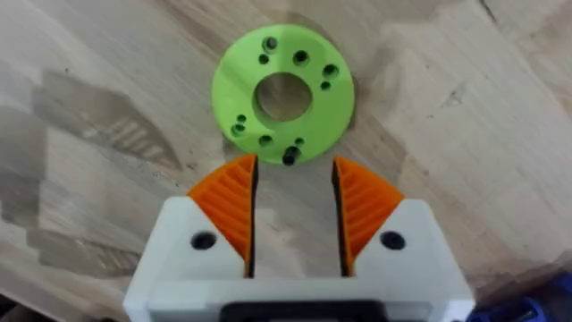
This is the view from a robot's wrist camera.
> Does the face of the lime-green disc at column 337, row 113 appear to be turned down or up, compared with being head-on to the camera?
Down
